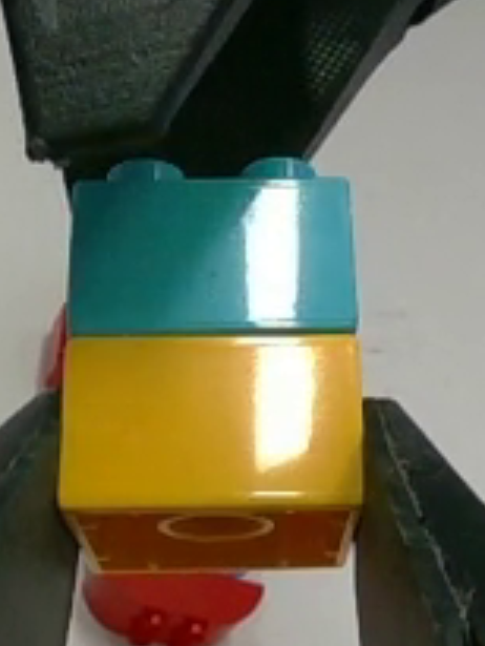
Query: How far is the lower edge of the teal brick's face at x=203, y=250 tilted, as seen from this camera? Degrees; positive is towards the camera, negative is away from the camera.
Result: 25
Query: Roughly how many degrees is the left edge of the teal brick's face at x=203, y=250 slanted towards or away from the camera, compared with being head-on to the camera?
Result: Away from the camera by 3 deg
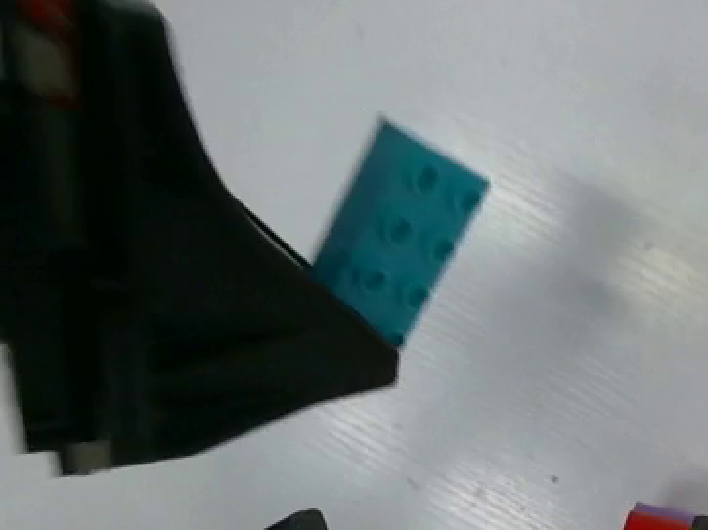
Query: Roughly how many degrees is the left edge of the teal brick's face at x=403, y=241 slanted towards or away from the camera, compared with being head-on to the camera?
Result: Towards the camera by 7 deg
